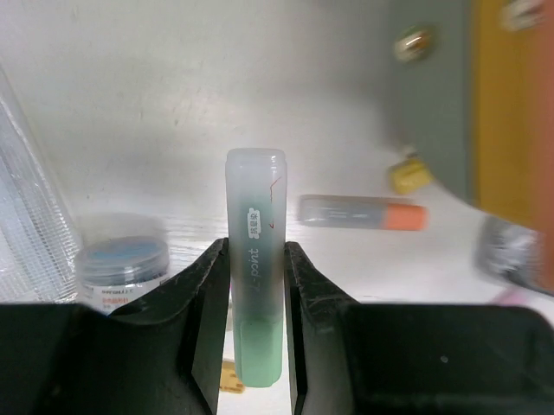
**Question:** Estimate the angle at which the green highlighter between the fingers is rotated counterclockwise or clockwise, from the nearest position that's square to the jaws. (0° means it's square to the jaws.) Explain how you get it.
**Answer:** Ends: upper column 255, row 148; lower column 259, row 387
Axis, lower to upper (right, down, forward): x=0.01, y=-0.94, z=-0.33
Fingers: x=0.00, y=-0.77, z=0.64
Result: 0°

